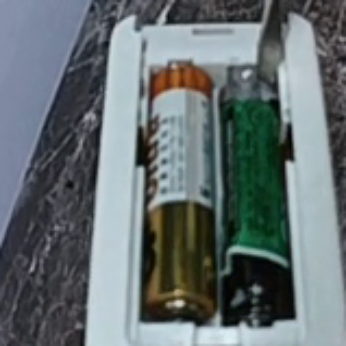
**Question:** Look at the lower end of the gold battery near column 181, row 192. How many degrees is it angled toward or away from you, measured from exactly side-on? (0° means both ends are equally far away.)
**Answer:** 34° toward me

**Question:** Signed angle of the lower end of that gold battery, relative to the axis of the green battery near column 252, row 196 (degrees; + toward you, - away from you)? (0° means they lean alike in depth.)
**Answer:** 0

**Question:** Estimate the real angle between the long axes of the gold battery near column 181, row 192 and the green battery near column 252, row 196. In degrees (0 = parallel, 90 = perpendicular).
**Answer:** 2°

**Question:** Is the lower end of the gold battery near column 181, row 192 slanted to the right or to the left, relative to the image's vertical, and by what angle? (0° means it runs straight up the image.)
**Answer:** 0°

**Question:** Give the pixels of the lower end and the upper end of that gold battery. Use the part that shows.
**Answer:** column 182, row 320 and column 181, row 64

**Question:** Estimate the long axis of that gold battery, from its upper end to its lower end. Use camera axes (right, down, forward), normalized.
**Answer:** [0.00, 0.83, -0.56]

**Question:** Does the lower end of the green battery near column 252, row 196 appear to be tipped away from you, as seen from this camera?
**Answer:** no

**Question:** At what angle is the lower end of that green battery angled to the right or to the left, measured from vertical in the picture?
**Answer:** 2° to the right

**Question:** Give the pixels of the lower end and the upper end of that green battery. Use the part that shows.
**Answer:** column 256, row 325 and column 248, row 66

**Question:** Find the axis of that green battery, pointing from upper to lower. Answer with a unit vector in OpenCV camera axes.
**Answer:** [-0.03, 0.83, -0.56]

